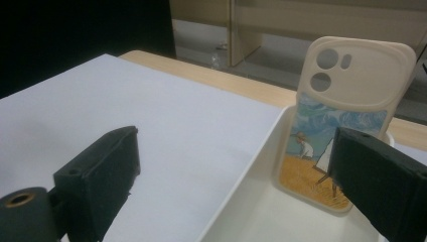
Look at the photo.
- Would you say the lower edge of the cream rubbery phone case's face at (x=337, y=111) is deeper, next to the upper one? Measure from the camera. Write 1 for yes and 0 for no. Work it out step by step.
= Normal (right, down, forward): (-0.54, 0.26, -0.80)
Result: 1
